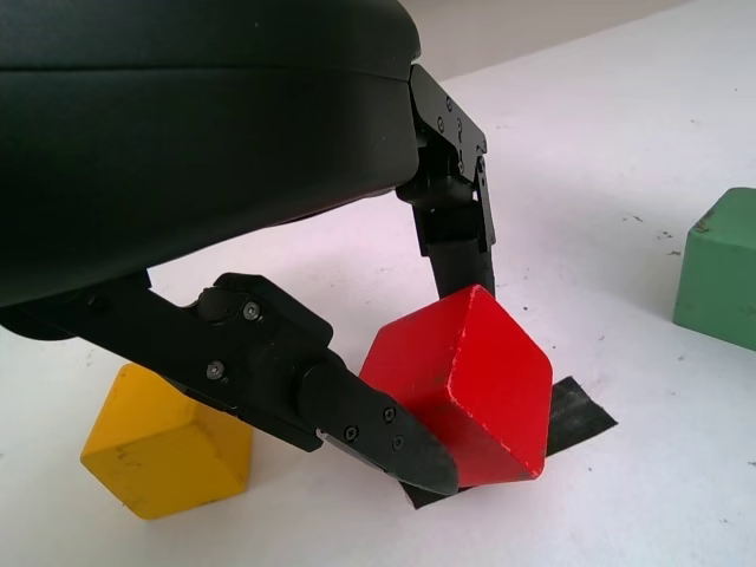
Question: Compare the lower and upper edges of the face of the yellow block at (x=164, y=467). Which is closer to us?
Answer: Upper

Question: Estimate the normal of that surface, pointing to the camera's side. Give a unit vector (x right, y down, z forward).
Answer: x=0.14, y=0.51, z=-0.85

